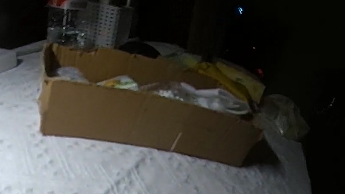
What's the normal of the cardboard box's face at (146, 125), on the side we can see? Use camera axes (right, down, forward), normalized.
[0.25, 0.59, -0.77]

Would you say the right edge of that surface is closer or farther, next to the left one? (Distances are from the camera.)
Farther.

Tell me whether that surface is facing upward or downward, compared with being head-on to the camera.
Downward.

